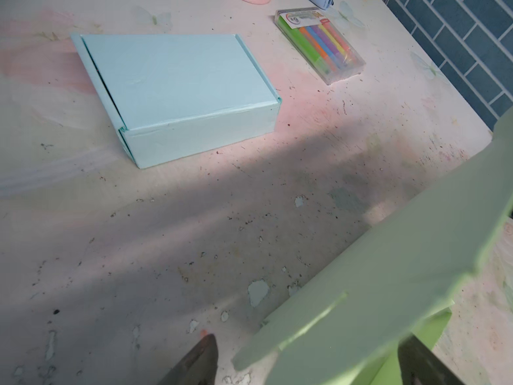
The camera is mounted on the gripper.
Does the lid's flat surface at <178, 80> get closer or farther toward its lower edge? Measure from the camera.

Closer.

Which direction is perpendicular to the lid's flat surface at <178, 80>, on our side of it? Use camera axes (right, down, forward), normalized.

(0.16, -0.49, -0.86)

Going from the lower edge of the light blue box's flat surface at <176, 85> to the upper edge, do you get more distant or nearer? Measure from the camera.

More distant.

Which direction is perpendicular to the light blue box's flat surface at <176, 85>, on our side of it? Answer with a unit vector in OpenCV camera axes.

(0.16, -0.48, -0.86)

